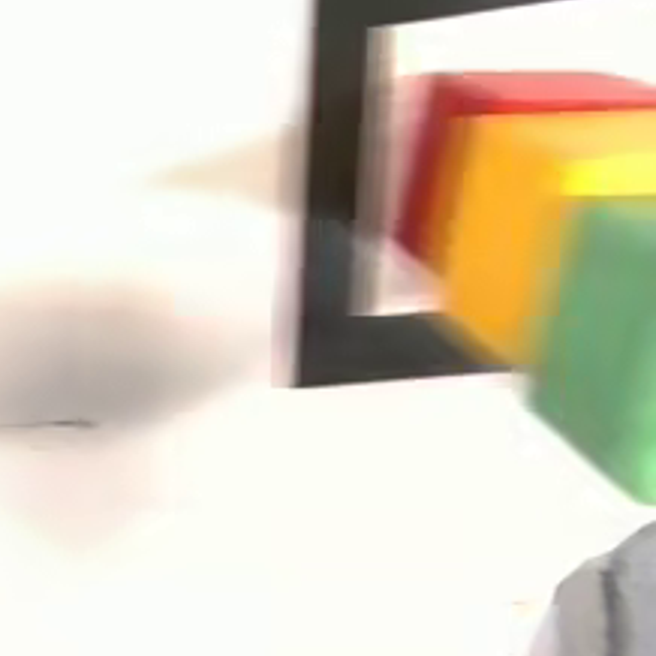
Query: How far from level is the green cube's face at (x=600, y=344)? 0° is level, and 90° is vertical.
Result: 88°
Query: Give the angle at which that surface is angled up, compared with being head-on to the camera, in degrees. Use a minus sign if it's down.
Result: 1
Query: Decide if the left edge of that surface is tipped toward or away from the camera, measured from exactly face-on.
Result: away
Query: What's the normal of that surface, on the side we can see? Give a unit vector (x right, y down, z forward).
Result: [-0.94, -0.01, -0.35]
